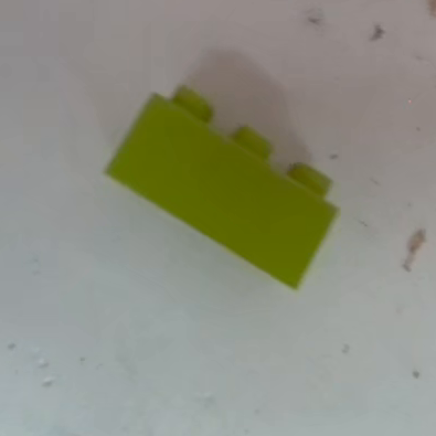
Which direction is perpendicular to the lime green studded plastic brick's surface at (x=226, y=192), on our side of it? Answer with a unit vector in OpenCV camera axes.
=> x=-0.01, y=0.08, z=-1.00
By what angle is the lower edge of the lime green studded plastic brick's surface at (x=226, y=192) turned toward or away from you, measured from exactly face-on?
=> 3 degrees away.
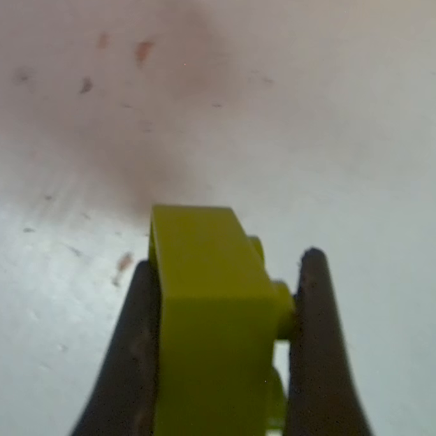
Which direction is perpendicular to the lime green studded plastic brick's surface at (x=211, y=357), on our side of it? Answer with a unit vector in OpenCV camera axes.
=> x=0.16, y=0.37, z=-0.91
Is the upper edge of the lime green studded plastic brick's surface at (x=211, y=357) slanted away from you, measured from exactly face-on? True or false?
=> False.
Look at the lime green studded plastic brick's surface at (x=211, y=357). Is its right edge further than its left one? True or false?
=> True.
